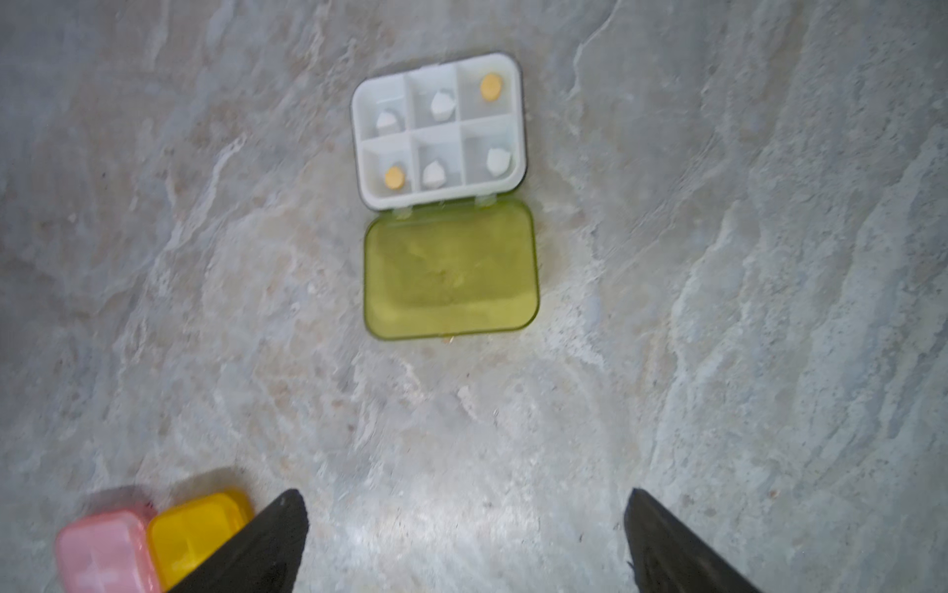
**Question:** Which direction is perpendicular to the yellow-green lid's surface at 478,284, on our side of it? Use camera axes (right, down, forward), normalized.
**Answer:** x=-0.04, y=0.05, z=-1.00

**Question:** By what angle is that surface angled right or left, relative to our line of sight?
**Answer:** left by 2 degrees

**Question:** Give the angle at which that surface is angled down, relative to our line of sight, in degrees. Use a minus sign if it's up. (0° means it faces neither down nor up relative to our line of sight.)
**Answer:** 1

